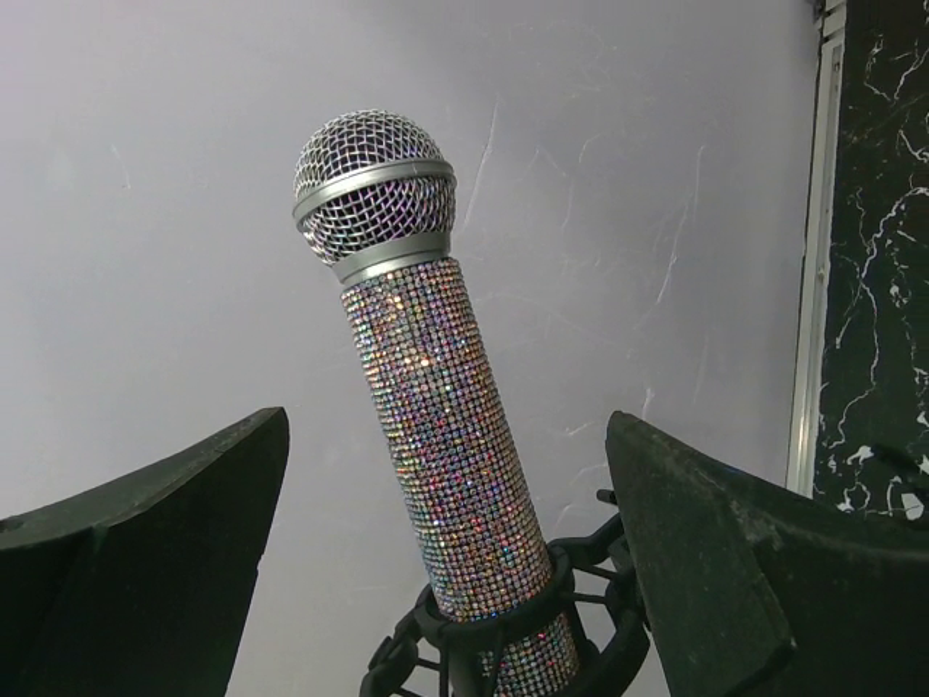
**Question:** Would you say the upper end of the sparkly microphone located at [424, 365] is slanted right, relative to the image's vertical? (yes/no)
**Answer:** no

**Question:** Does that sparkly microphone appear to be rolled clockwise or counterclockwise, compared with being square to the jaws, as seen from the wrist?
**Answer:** counterclockwise

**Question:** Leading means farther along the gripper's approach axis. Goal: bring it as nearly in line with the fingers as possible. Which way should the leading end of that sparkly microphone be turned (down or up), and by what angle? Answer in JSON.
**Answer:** {"turn": "down", "degrees": 44}

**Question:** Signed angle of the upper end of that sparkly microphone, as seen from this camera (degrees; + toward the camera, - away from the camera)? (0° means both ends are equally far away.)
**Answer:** 5

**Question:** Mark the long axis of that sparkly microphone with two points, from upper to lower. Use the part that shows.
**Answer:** [347, 115] and [501, 615]

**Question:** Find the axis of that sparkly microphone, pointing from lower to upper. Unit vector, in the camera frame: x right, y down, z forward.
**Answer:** (-0.29, -0.95, -0.07)

